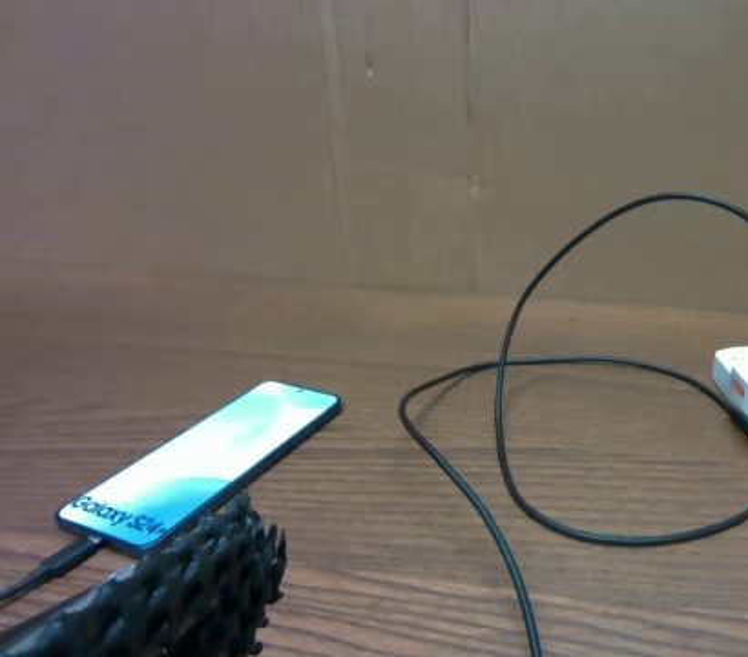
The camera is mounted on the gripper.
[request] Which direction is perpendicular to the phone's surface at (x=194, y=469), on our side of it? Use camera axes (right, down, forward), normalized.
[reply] x=-0.13, y=-0.89, z=-0.43
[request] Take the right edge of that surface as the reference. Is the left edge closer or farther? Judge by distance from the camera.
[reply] farther
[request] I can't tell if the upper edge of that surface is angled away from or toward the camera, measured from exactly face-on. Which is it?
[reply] away from the camera
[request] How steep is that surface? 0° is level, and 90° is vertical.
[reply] 1°
